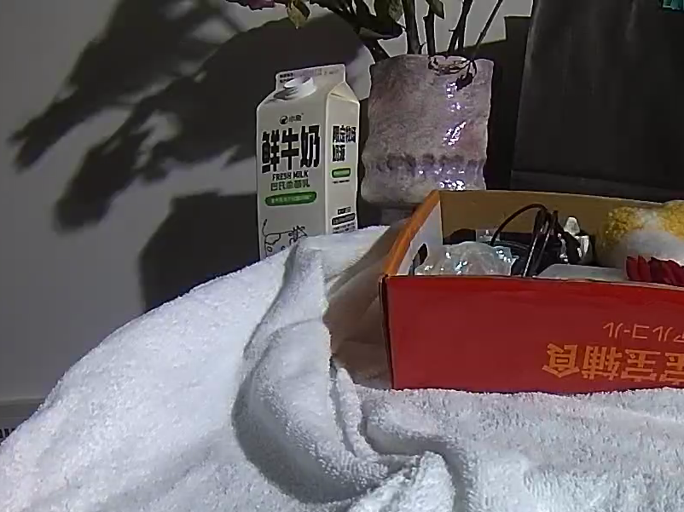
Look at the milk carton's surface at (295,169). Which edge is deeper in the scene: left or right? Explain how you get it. Normal (right, down, forward): (-0.38, 0.14, -0.92)
Result: left
